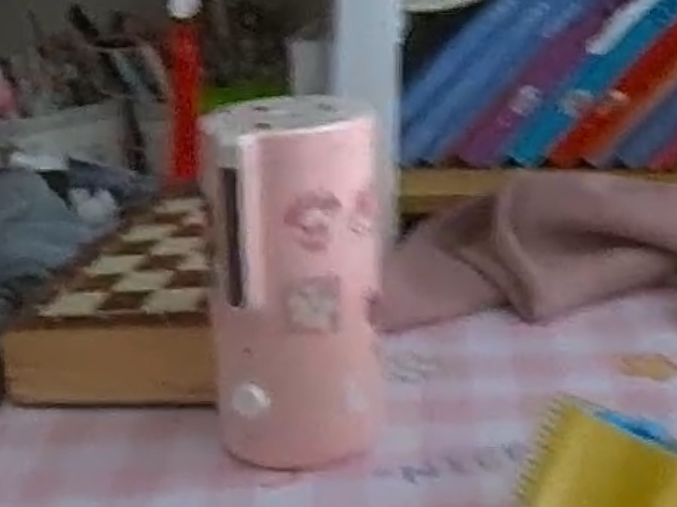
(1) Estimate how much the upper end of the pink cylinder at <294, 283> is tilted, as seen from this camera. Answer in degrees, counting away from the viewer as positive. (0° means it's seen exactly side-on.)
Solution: -20
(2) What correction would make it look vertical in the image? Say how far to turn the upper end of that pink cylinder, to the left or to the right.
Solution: turn it 1° right
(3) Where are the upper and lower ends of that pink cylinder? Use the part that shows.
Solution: <297, 98> and <301, 469>
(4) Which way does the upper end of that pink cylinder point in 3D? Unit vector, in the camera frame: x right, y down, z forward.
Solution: (-0.01, -0.95, -0.31)
